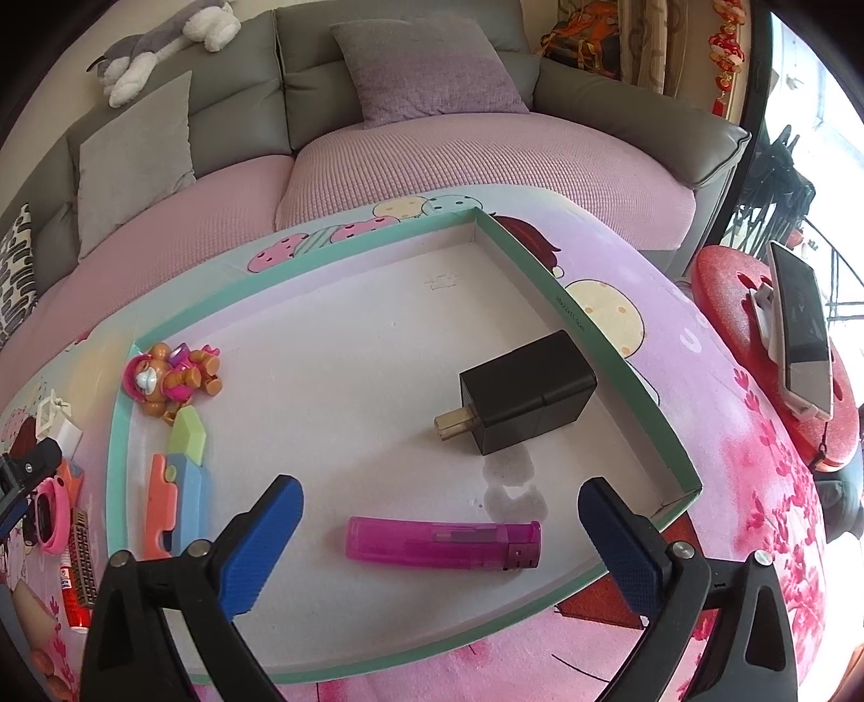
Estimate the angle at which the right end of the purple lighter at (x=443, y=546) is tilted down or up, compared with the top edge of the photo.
4 degrees down.

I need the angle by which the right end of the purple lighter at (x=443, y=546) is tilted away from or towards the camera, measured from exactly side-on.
6 degrees towards.

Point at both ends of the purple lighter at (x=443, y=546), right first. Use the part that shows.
(x=541, y=548) and (x=345, y=536)

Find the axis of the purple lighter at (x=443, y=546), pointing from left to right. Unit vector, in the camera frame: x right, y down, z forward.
(0.99, 0.00, -0.14)

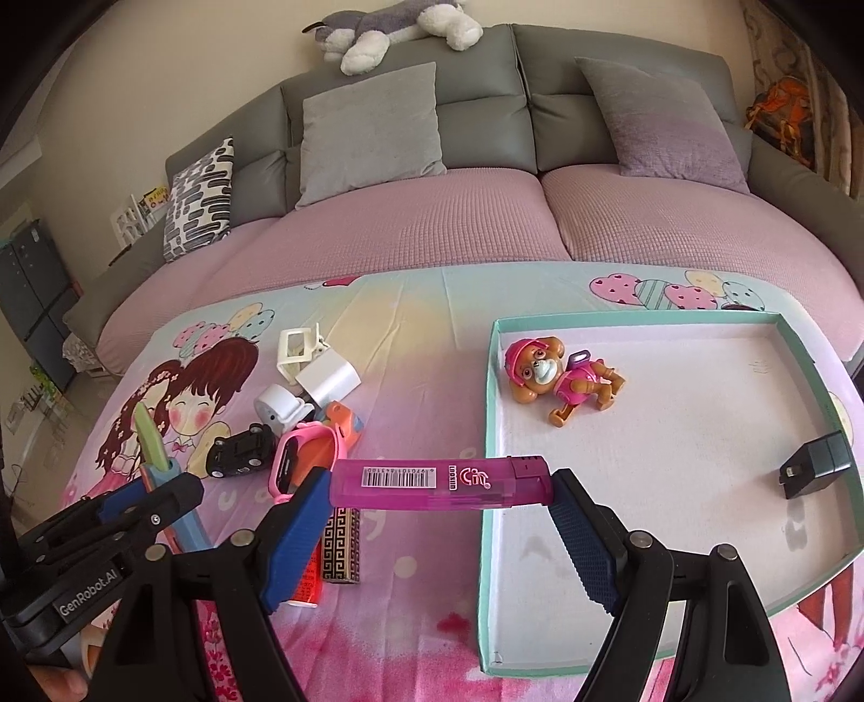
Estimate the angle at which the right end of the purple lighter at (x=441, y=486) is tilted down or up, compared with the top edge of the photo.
2 degrees up.

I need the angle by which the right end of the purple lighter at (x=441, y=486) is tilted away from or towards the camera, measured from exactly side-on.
2 degrees away.

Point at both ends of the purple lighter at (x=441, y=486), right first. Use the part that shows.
(x=551, y=478) and (x=330, y=485)

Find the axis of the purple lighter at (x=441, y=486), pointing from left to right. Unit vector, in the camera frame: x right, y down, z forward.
(1.00, -0.02, 0.01)

